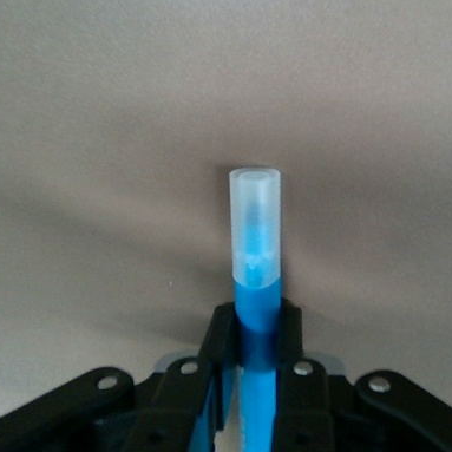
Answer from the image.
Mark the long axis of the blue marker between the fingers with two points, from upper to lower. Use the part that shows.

<255, 168> and <259, 451>

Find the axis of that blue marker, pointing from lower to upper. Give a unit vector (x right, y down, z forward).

x=-0.04, y=-0.93, z=-0.36

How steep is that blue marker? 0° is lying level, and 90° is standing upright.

0°

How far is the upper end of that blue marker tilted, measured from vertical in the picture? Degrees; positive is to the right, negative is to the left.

-1

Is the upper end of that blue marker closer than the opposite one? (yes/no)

Yes

